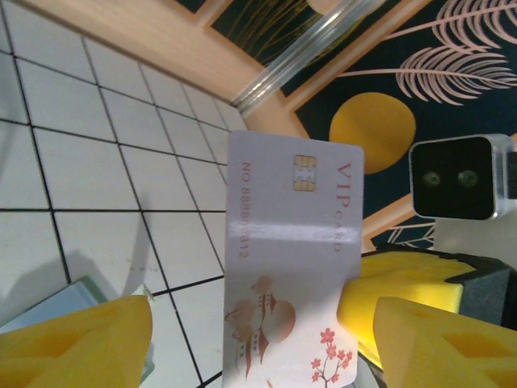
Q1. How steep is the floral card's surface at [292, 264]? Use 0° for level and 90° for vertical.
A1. 48 degrees

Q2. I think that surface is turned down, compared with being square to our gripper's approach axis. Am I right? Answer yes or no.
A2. No

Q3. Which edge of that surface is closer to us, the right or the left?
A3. Left

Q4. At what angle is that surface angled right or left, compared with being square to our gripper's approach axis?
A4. 26 degrees right

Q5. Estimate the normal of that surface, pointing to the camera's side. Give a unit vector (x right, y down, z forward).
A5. [0.40, 0.03, -0.92]

